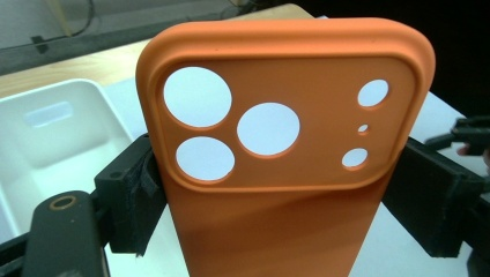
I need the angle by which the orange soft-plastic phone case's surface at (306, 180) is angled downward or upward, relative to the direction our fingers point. Downward by 14 degrees
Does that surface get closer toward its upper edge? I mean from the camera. Yes
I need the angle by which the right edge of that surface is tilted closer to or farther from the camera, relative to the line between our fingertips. 0 degrees
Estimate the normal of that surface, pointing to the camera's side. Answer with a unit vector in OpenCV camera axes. (0.00, 0.52, -0.86)
